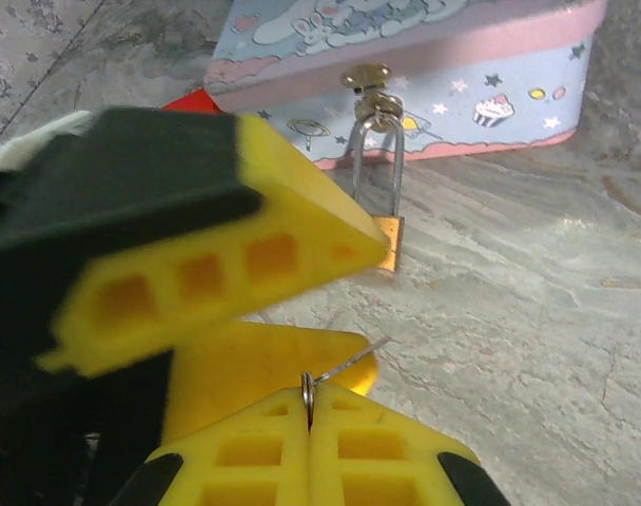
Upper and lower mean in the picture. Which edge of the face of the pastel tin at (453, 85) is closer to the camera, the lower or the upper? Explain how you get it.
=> Normal (right, down, forward): [-0.16, 0.92, -0.37]
Result: The upper edge.
